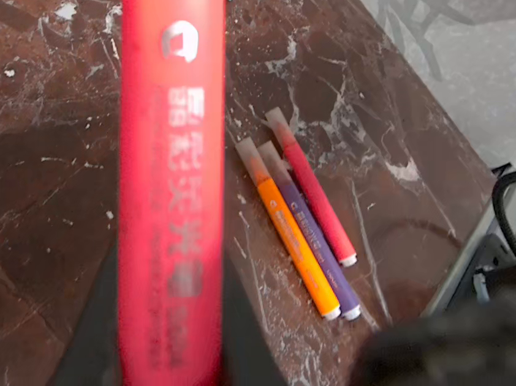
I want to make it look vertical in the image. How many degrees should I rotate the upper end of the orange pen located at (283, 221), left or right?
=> turn it 28 deg right
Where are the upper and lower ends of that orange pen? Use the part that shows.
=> (241, 140) and (334, 318)
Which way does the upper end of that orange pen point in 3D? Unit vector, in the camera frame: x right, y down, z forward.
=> [-0.48, -0.88, 0.05]
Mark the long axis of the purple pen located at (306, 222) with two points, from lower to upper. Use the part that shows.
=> (358, 317) and (263, 143)
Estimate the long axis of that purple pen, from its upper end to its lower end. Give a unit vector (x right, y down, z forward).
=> [0.48, 0.88, -0.06]
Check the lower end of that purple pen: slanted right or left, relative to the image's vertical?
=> right
